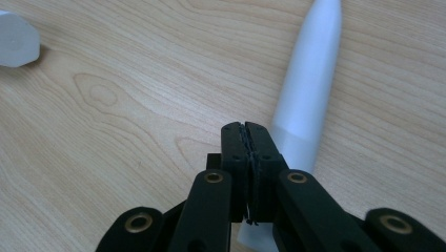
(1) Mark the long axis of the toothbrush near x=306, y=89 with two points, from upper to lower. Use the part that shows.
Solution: x=329, y=0 and x=287, y=166
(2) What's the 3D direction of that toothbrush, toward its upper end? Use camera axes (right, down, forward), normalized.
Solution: x=0.31, y=-0.92, z=0.23
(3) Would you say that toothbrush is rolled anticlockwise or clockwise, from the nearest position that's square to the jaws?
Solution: Clockwise.
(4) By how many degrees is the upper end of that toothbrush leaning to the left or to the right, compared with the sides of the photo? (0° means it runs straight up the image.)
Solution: Right by 14°.
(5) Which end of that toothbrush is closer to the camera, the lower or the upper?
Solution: Lower.
